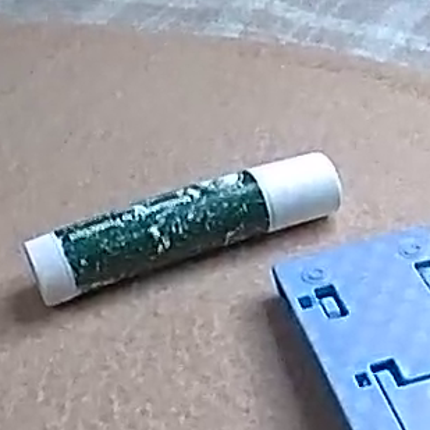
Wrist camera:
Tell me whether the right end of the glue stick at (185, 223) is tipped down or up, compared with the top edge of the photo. up
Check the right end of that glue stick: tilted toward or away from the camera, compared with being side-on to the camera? away
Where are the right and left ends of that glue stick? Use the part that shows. (339, 178) and (34, 278)
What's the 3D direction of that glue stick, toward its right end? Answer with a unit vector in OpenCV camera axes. x=0.92, y=-0.31, z=0.25
